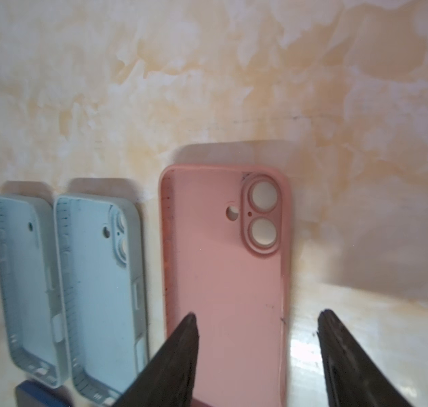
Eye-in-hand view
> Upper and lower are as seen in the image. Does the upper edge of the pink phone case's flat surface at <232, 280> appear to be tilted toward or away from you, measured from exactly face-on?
toward
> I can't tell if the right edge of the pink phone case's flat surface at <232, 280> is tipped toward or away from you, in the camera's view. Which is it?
toward
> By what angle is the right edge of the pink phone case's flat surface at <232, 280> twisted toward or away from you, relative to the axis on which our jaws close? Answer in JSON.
{"direction": "toward", "degrees": 21}
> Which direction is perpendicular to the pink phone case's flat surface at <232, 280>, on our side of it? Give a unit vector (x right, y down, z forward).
(-0.52, 0.16, -0.84)
